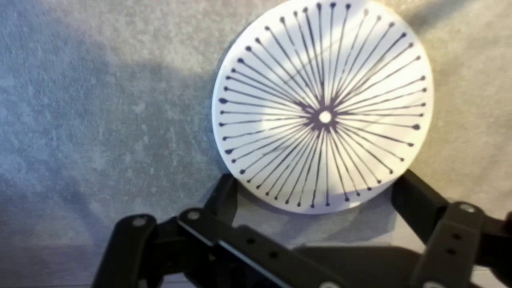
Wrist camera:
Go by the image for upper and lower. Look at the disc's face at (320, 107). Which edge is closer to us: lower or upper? Upper.
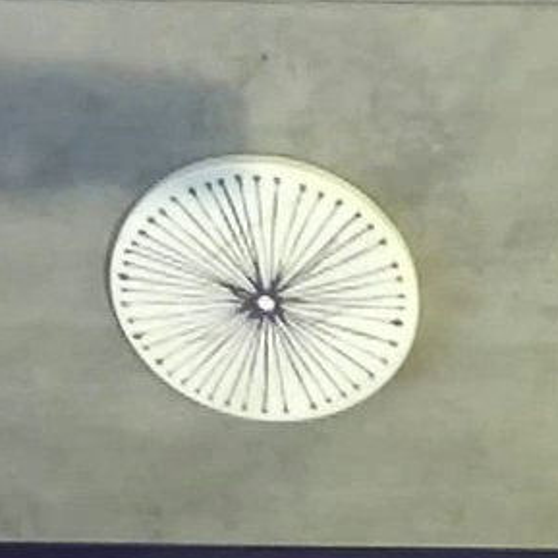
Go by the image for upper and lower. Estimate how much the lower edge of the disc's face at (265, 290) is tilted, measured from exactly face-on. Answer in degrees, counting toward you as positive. -34
